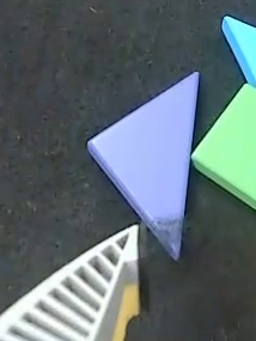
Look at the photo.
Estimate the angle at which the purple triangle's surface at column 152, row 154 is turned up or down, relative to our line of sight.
Up by 20 degrees.
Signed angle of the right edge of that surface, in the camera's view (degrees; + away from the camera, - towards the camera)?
3
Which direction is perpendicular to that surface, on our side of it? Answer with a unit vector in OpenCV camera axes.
[0.01, -0.32, -0.95]
